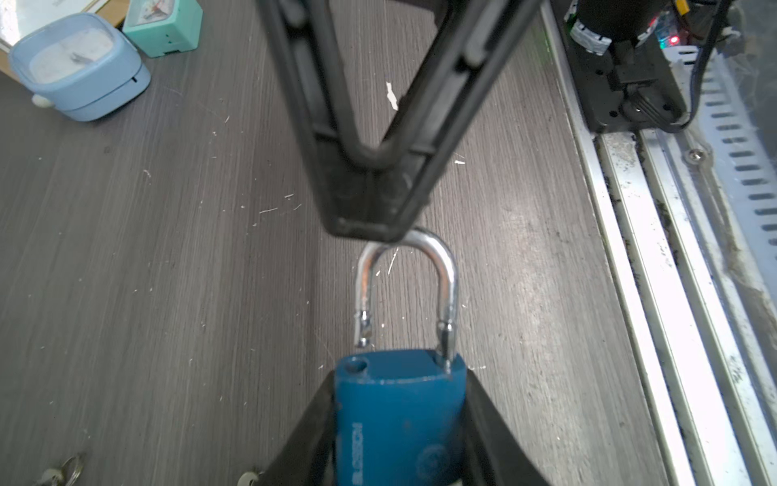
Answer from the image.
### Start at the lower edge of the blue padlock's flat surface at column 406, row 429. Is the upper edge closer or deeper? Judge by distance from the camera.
Closer

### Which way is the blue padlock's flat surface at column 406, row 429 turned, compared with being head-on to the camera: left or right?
Right

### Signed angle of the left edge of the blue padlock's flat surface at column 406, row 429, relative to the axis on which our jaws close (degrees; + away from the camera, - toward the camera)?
-6

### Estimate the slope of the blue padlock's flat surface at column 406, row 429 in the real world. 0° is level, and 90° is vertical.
26°

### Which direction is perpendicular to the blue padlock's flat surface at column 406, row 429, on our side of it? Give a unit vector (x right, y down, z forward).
x=0.09, y=0.13, z=-0.99

